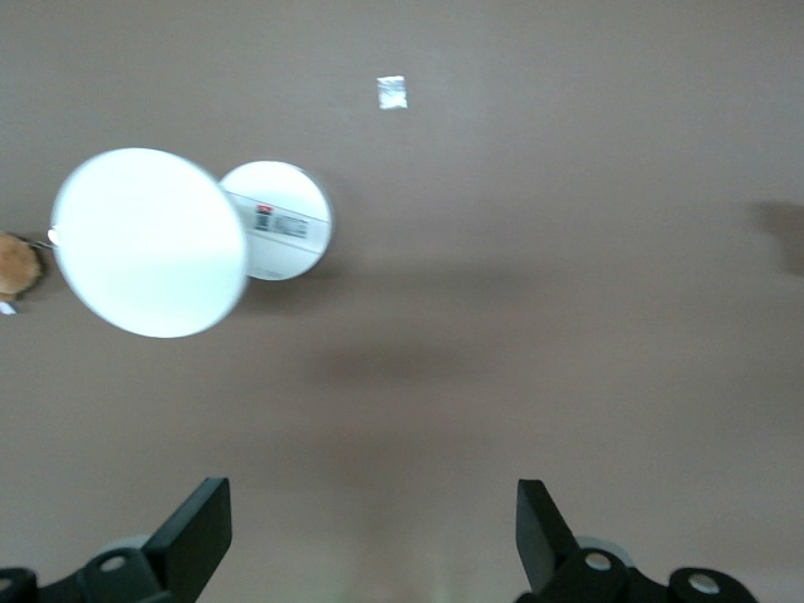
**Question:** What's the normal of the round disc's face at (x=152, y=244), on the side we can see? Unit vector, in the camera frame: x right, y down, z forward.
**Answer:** x=0.00, y=0.28, z=-0.96

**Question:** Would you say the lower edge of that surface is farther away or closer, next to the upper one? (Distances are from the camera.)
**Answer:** farther away

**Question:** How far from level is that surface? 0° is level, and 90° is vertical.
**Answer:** 1 degree

